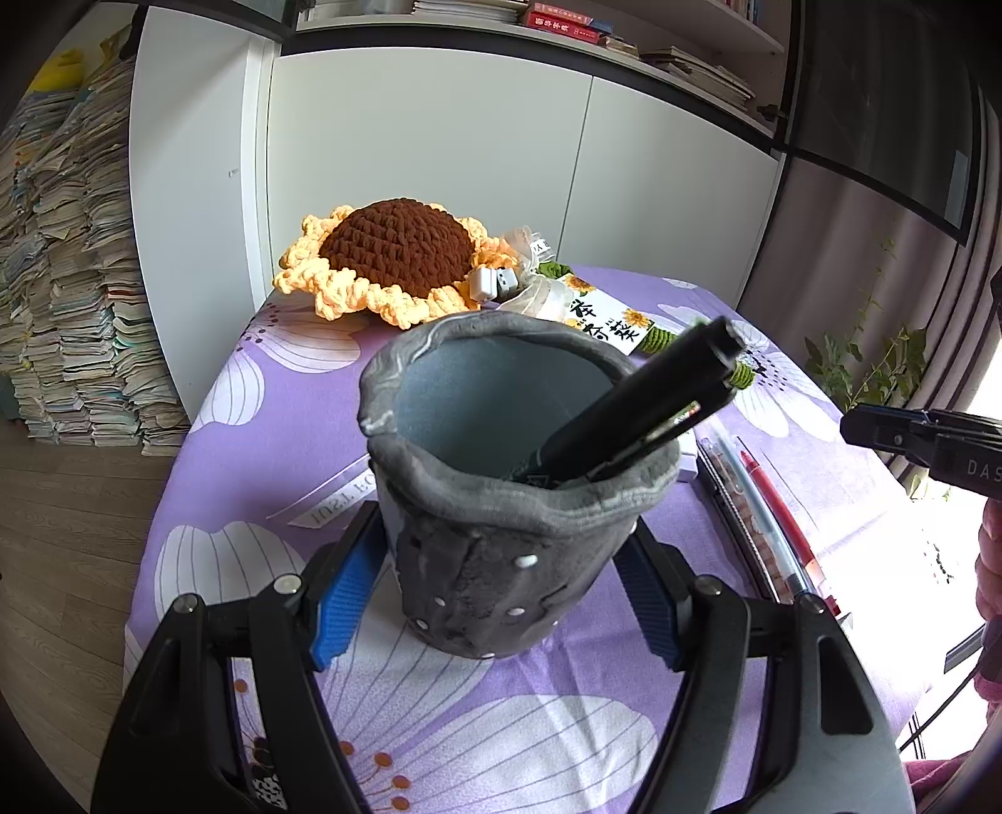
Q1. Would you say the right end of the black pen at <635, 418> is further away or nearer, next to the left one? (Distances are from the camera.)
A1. nearer

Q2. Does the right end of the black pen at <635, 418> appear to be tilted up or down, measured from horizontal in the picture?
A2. up

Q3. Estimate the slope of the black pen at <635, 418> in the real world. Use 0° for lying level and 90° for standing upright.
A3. 58 deg

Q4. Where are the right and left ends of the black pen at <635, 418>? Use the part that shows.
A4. <745, 340> and <520, 490>

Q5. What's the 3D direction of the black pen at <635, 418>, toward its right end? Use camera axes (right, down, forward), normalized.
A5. (0.64, -0.53, -0.56)

